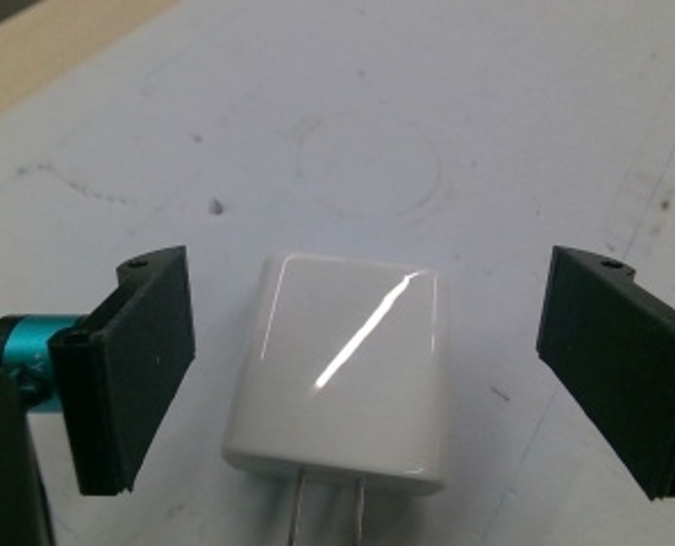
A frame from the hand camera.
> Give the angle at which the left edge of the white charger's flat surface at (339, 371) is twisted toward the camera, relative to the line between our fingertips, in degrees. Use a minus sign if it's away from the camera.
2
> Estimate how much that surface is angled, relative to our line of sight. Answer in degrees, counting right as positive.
4
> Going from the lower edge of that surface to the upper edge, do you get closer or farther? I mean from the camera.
Farther.
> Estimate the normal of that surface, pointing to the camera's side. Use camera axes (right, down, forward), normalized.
(0.06, -0.50, -0.87)
